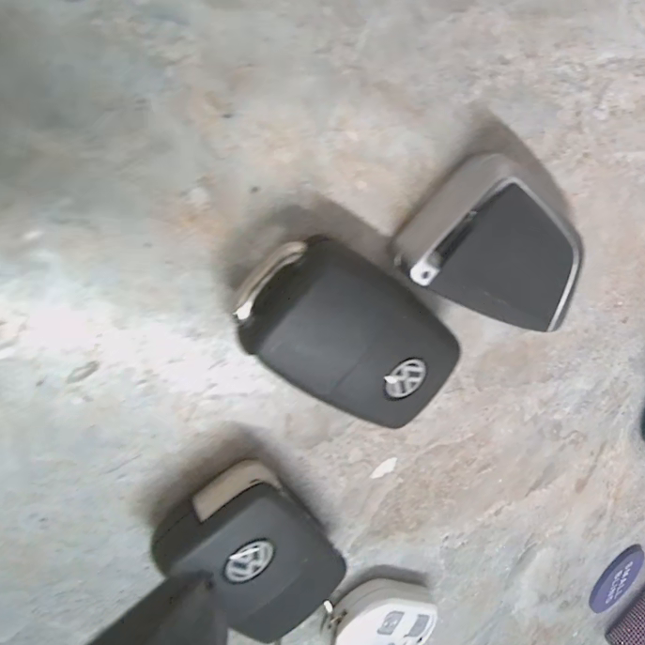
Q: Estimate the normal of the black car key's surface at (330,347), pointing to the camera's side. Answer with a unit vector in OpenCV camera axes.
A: [0.35, 0.53, -0.77]
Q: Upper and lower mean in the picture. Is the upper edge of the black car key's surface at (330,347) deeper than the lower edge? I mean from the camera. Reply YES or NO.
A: NO
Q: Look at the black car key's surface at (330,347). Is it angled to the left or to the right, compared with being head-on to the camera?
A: To the right.
